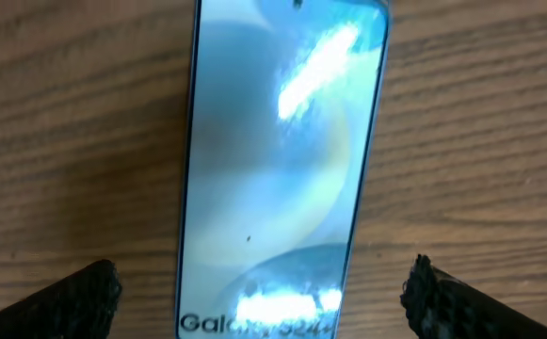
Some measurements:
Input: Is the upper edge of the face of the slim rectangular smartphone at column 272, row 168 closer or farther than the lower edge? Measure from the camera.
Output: closer
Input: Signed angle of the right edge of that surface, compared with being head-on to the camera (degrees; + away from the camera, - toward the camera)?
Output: 4
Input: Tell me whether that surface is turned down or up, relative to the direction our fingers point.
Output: up
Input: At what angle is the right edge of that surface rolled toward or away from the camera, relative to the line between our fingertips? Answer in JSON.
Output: {"direction": "away", "degrees": 3}
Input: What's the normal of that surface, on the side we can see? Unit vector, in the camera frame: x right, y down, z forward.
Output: x=0.07, y=0.19, z=-0.98
